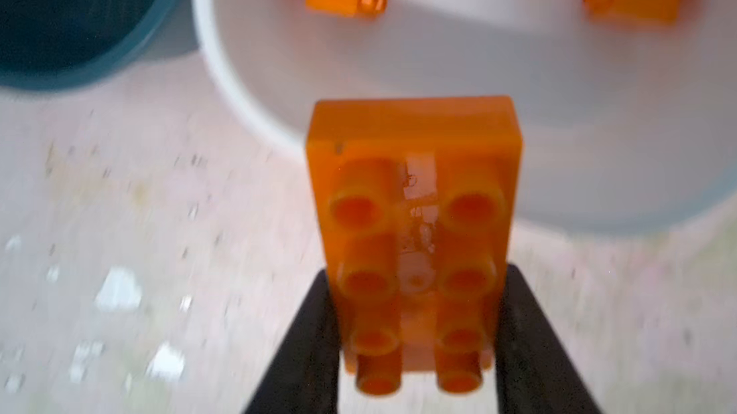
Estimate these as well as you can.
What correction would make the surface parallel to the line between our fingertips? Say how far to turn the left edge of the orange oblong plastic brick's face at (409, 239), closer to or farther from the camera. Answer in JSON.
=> {"turn": "none", "degrees": 0}
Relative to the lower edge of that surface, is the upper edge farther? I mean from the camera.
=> no
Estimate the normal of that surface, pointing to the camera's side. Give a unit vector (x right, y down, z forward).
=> [-0.06, 0.72, -0.69]
